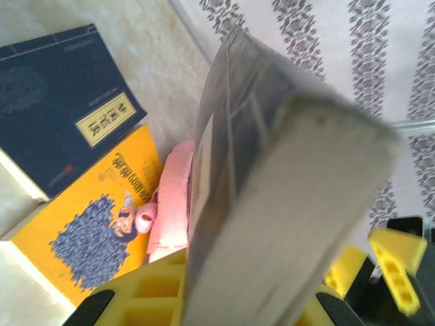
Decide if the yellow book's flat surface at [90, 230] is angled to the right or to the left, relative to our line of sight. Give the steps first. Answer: Normal (right, down, forward): [0.90, -0.08, -0.43]
Result: Right.
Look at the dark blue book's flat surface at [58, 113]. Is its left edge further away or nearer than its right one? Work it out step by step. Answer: Normal (right, down, forward): [0.87, -0.18, -0.46]
Result: Nearer.
